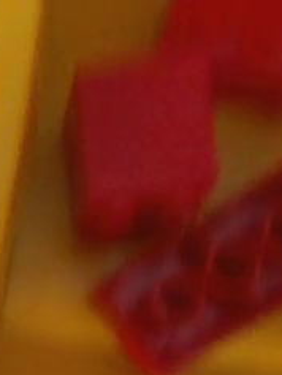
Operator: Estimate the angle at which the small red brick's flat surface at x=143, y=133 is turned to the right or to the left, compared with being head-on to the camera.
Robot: to the right by 12 degrees
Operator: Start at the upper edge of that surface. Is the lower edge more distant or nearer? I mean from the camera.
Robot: nearer
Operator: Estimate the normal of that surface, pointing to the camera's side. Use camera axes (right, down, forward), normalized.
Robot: [0.20, -0.29, -0.93]
